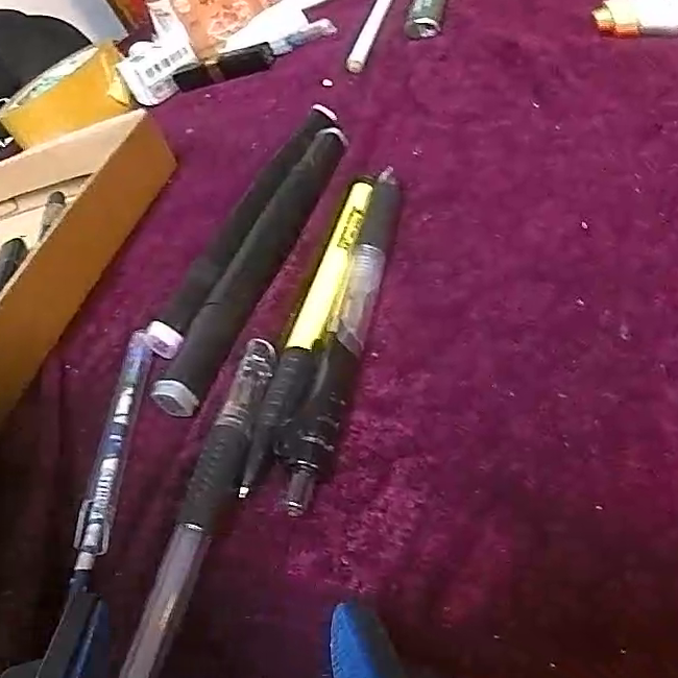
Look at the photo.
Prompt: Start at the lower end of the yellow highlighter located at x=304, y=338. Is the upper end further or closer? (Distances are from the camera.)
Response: further

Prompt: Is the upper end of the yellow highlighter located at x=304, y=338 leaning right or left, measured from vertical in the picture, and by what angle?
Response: right by 21 degrees

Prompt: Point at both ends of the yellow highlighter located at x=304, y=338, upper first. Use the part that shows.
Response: x=364, y=179 and x=241, y=498

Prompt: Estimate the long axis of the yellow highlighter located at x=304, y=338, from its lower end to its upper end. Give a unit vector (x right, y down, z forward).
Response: x=0.25, y=-0.73, z=0.64

